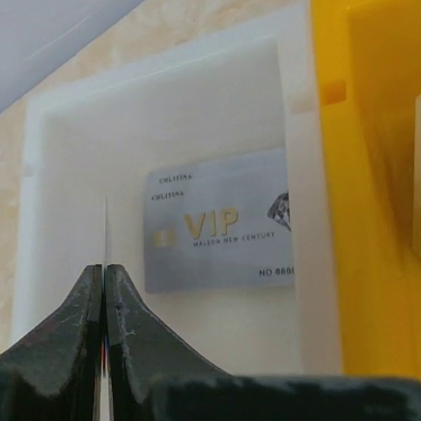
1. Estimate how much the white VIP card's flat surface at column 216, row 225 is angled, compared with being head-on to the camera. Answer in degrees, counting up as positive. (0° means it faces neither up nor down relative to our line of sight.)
6
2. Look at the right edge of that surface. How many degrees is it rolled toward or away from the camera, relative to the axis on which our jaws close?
37 deg toward
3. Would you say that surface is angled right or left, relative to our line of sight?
left
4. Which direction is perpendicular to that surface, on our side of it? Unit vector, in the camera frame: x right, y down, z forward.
[-0.43, -0.12, -0.89]
